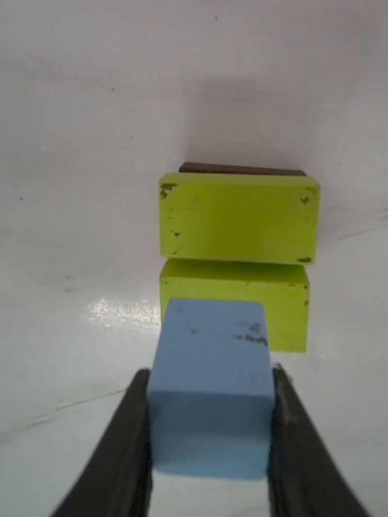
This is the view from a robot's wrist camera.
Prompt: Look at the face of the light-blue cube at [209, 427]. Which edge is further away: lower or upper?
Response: the lower edge

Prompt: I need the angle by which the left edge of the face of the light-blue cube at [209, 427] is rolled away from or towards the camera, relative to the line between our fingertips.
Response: away from the camera by 2 degrees

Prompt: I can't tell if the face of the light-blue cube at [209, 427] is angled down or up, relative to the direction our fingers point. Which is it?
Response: up

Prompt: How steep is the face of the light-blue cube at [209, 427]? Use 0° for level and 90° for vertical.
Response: 6 degrees

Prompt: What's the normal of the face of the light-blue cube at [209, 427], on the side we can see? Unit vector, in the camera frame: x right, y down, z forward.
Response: (-0.06, 0.36, -0.93)

